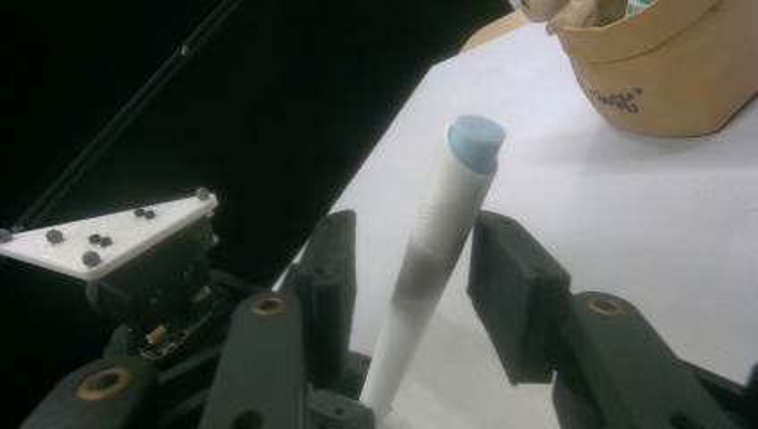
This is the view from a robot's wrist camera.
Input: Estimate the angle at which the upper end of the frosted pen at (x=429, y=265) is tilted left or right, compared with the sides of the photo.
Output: 22° right
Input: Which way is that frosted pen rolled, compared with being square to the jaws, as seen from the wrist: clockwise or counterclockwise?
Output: Clockwise
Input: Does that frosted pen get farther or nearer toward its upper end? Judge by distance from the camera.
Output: Nearer
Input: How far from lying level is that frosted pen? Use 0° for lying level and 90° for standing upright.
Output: 35°
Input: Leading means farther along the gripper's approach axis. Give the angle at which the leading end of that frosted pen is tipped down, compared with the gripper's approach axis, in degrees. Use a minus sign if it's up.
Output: 68
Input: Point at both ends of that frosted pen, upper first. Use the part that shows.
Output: (x=487, y=119) and (x=368, y=418)
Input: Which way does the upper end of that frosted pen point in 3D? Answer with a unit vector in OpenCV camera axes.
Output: (0.19, -0.76, -0.63)
